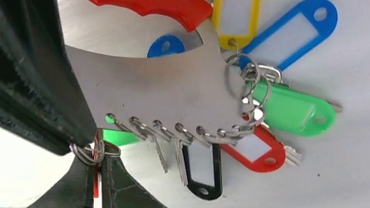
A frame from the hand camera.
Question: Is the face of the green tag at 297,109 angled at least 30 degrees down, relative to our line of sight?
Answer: no

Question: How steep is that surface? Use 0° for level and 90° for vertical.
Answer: 0 degrees

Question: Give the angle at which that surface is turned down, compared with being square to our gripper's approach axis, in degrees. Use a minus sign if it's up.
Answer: -36

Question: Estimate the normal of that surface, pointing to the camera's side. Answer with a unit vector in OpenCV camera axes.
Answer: (-0.03, 0.23, -0.97)

